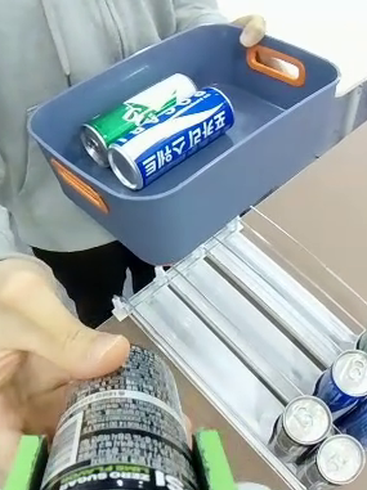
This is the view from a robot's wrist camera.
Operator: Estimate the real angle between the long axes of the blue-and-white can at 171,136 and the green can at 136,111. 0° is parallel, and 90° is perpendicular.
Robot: 0 degrees
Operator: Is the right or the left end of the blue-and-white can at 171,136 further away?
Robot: the right end
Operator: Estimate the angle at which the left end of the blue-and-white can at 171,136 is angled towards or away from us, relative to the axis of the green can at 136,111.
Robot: 0 degrees
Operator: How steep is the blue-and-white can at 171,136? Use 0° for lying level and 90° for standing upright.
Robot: 1 degree
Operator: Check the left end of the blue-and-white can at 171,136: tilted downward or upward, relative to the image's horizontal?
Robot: downward
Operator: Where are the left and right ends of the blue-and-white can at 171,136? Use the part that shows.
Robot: 115,175 and 228,99
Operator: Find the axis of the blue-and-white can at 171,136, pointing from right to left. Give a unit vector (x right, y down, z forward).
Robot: (-0.73, 0.58, -0.35)
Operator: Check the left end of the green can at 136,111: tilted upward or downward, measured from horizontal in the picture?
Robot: downward
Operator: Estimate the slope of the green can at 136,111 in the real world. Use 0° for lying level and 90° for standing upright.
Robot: 1 degree
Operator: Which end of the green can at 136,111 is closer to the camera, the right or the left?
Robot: the left end
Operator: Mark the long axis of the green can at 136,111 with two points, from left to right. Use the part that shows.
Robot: 82,145 and 190,78
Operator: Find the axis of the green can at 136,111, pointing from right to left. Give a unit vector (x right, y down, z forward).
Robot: (-0.73, 0.58, -0.35)
